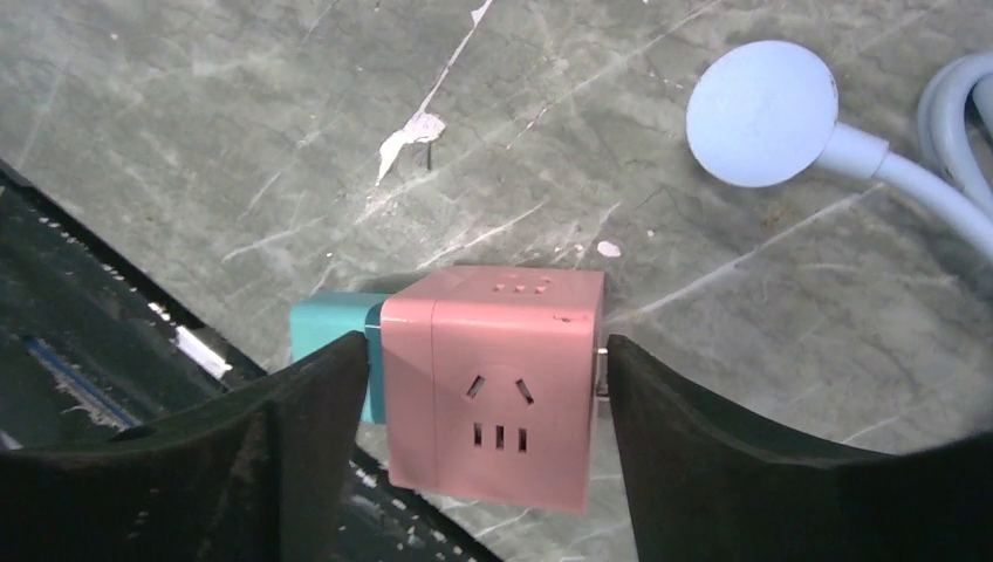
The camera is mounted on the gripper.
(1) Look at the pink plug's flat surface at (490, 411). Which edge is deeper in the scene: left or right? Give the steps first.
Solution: Normal (right, down, forward): (-0.22, 0.21, -0.95)
Result: left
